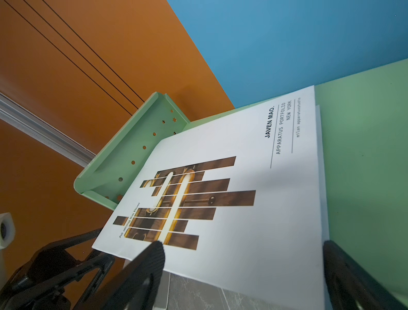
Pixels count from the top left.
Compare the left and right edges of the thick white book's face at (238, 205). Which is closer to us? The right edge
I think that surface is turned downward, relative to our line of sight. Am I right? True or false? False
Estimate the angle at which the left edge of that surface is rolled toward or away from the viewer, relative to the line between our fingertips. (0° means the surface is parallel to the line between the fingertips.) Away from the viewer by 32°
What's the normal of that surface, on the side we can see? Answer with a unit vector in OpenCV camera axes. (-0.64, -0.61, -0.48)
